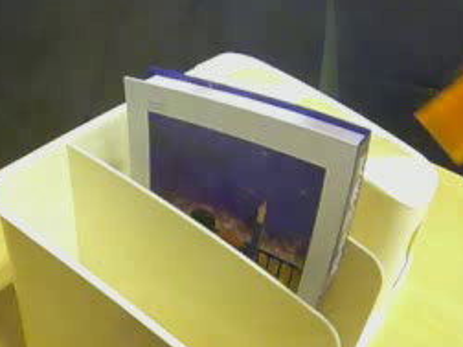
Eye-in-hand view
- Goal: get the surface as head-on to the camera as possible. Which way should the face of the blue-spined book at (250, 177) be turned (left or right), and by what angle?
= turn it 28° right
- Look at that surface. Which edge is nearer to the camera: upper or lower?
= upper
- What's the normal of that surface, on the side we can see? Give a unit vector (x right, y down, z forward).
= [-0.46, 0.36, -0.81]
